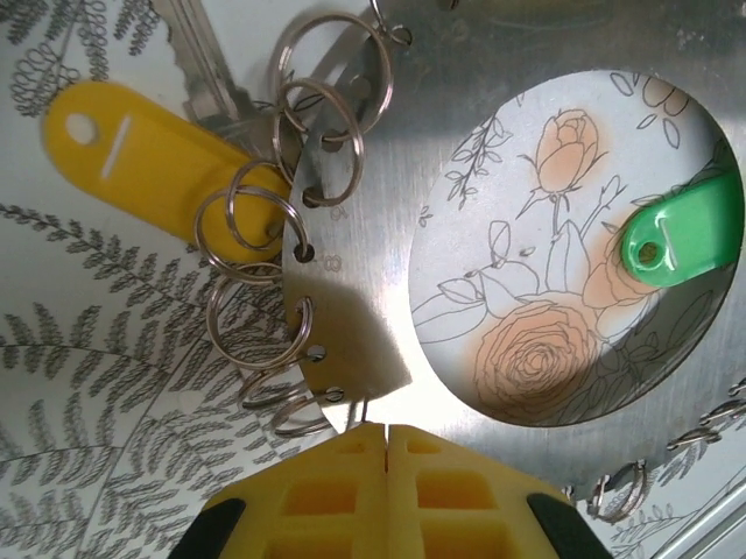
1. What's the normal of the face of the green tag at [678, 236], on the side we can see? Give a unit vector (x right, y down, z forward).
x=0.00, y=0.32, z=-0.95
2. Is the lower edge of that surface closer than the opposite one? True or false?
False
